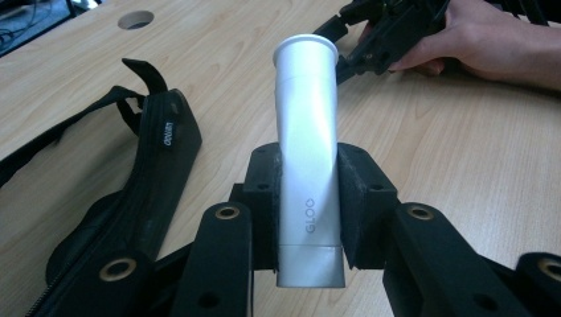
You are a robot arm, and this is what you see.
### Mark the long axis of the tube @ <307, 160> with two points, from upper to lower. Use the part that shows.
<306, 34> and <307, 287>

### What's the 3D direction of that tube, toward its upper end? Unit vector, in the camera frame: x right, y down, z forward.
[0.02, -0.94, 0.34]

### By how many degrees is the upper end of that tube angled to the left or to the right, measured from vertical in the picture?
0 degrees

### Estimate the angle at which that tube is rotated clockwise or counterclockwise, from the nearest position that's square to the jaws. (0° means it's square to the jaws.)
CW by 2 degrees

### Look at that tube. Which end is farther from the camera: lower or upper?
upper

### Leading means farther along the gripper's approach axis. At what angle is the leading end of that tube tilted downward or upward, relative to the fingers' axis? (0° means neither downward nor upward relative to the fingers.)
up by 53 degrees

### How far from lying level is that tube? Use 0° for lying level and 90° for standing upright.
15 degrees

